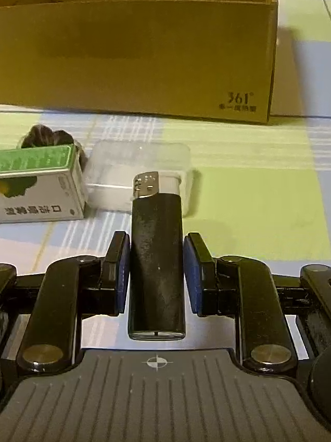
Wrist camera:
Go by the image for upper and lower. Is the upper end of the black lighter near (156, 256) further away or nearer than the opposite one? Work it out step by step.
Ends: upper (153, 171); lower (158, 340)
Axis, lower to upper (right, down, forward): (-0.04, -0.82, 0.57)
Result: Further away
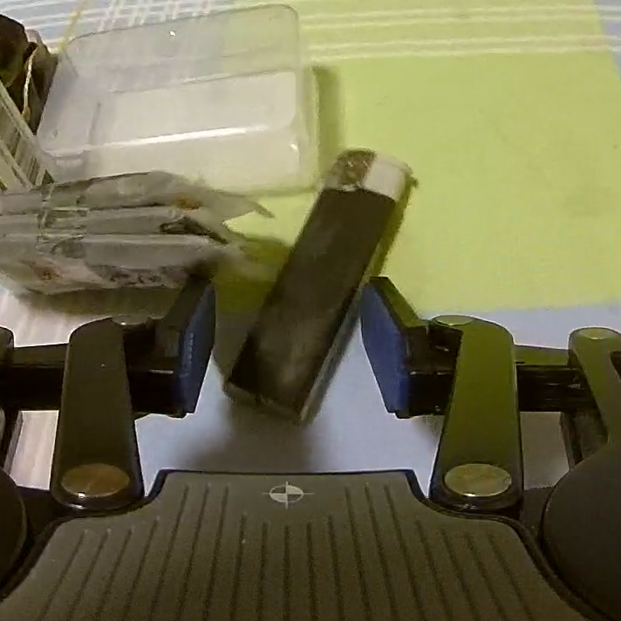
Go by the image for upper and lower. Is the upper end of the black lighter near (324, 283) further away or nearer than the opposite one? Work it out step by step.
Ends: upper (380, 153); lower (265, 412)
Axis, lower to upper (right, down, forward): (0.39, -0.87, 0.29)
Result: Further away
